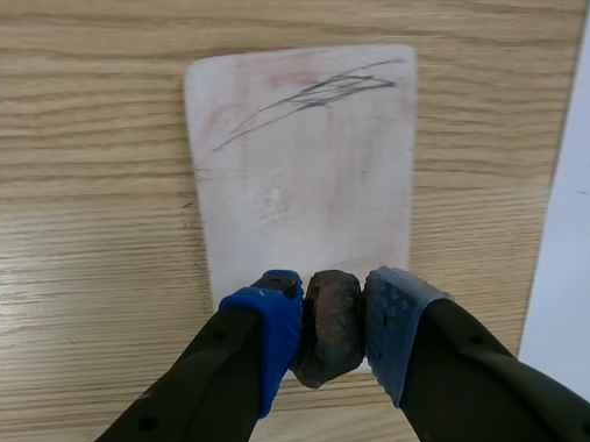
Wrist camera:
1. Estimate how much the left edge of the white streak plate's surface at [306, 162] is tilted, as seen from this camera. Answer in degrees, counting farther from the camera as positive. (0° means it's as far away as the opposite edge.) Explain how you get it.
Normal (right, down, forward): x=0.13, y=0.28, z=-0.95
Result: -9
